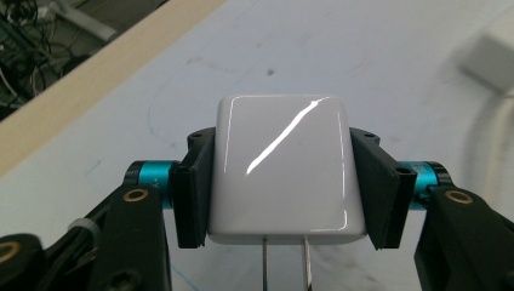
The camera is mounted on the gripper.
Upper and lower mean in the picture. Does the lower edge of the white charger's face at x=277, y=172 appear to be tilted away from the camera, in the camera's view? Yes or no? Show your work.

Normal (right, down, forward): x=-0.05, y=-0.37, z=-0.93
Result: no

